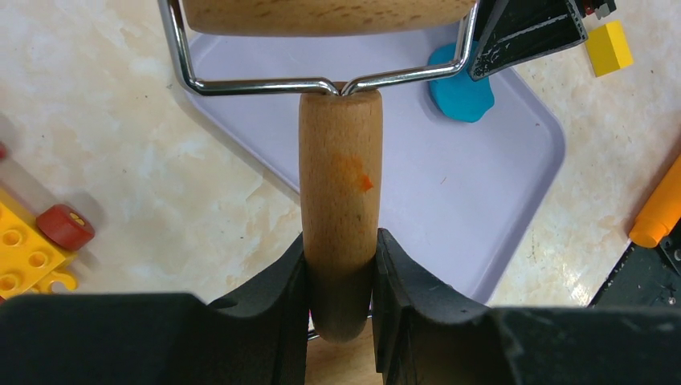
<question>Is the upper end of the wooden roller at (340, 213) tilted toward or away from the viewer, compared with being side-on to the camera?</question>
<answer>Toward the viewer</answer>
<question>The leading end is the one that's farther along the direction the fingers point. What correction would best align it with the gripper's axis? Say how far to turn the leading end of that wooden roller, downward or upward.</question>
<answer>Turn it 64 degrees downward</answer>
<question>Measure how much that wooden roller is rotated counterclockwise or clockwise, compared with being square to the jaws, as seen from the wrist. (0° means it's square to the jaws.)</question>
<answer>1 degree clockwise</answer>
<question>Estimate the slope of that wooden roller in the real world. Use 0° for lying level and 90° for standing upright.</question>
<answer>26 degrees</answer>
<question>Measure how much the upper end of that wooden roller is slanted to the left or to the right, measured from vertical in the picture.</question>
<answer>0 degrees</answer>
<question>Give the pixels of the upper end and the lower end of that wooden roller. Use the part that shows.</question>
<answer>(341, 90) and (339, 342)</answer>
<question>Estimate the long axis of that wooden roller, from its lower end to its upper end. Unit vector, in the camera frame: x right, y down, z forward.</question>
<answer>(0.01, -0.92, -0.40)</answer>
